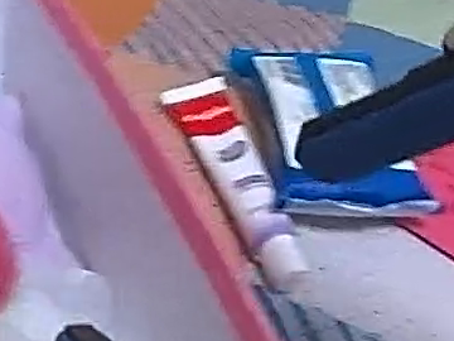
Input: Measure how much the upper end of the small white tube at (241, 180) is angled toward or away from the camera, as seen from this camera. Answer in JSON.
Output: {"direction": "away", "degrees": 44}
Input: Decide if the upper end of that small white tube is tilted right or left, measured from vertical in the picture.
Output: Left.
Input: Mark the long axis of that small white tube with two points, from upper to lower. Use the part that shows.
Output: (187, 78) and (291, 283)
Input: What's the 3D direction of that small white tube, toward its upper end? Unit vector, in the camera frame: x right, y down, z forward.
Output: (-0.34, -0.64, 0.69)
